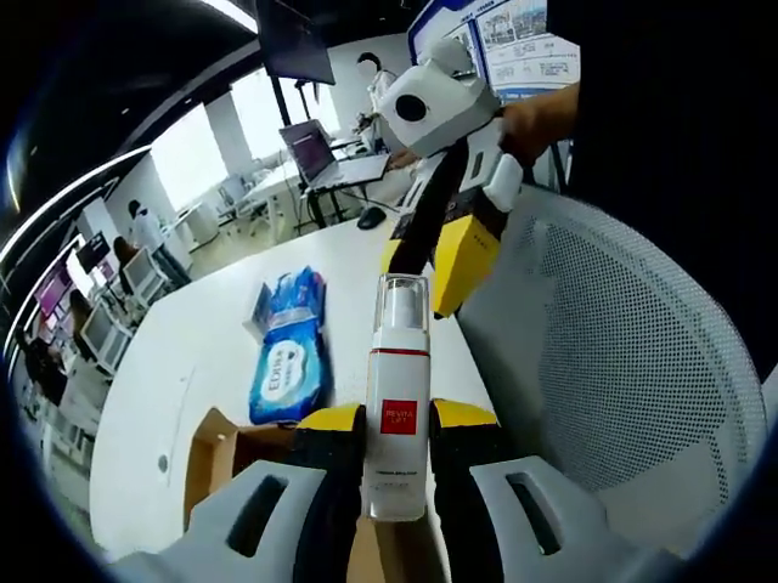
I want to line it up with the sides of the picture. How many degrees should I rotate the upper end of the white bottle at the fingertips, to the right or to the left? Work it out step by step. Ends: upper <405, 275>; lower <389, 521>
Result: turn it 4° left
